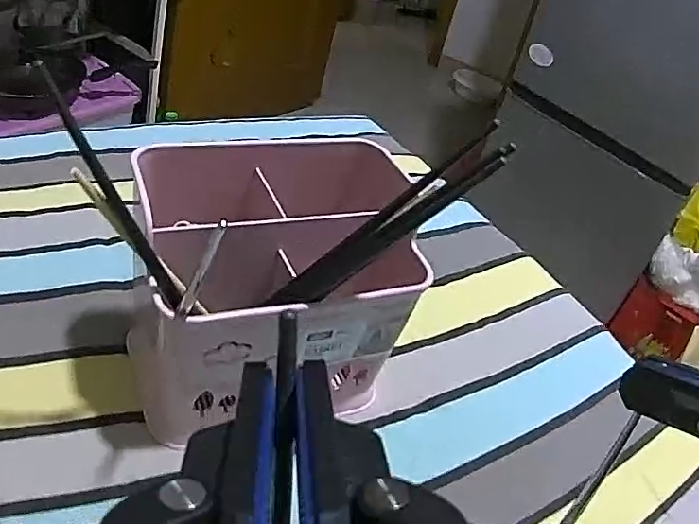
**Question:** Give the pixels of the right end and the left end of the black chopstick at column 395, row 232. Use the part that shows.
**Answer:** column 515, row 147 and column 272, row 314

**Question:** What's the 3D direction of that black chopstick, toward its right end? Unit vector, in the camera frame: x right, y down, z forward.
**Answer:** (0.75, -0.51, -0.43)

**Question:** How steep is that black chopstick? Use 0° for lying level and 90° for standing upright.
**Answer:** 56°

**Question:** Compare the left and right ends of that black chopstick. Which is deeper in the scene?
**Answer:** left

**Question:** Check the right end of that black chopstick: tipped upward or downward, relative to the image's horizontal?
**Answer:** up

